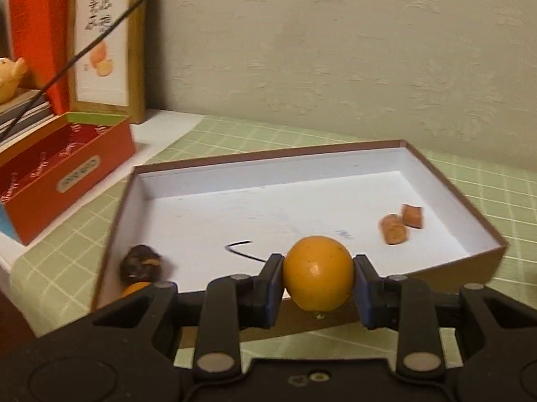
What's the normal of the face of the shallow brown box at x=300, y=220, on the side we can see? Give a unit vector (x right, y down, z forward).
(-0.06, -0.81, -0.58)
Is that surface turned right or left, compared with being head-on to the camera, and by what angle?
1° left
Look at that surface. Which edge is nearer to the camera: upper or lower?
lower
